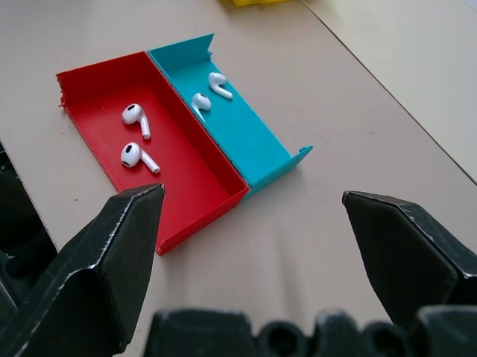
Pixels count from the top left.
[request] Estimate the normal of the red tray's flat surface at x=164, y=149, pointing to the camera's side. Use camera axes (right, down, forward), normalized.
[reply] x=0.27, y=-0.45, z=-0.85
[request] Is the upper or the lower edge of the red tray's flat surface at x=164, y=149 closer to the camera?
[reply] the lower edge
